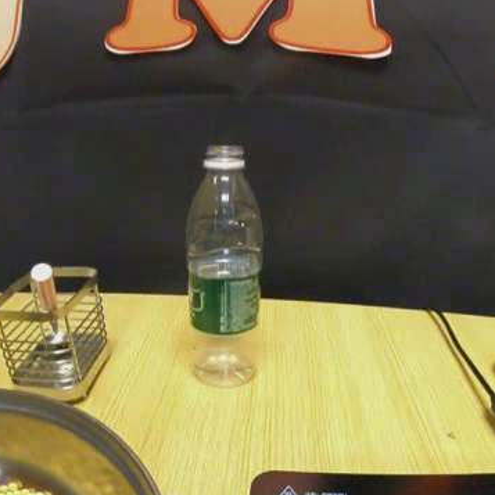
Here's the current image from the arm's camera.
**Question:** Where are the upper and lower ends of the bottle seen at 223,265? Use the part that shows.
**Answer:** 223,146 and 224,386

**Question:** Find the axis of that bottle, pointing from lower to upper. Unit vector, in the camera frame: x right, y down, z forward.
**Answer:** (0.01, -0.99, -0.17)

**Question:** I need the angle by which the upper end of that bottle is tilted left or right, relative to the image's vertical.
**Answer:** 0 degrees

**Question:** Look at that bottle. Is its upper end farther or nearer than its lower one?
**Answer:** Nearer

